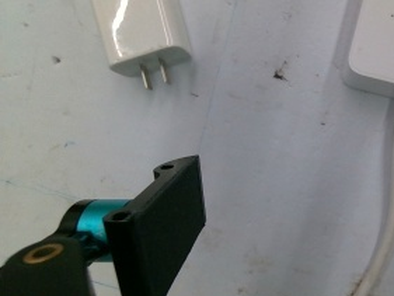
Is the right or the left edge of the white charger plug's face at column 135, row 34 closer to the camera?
Right.

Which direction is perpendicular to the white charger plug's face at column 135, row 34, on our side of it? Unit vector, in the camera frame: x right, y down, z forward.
x=-0.36, y=-0.03, z=-0.93

